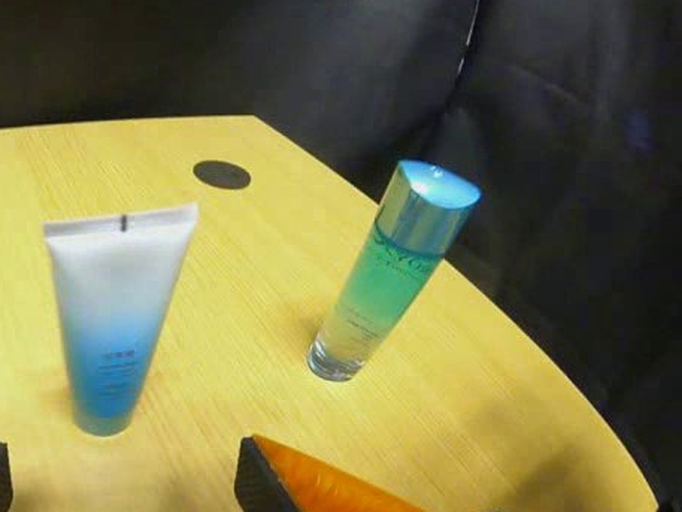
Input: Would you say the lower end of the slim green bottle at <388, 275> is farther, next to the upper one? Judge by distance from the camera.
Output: yes
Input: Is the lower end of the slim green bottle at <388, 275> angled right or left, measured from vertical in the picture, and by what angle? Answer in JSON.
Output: {"direction": "left", "degrees": 31}
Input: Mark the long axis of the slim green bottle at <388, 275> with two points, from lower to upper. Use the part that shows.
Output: <320, 377> and <444, 169>
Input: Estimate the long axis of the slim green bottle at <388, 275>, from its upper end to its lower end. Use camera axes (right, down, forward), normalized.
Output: x=-0.32, y=0.73, z=0.60
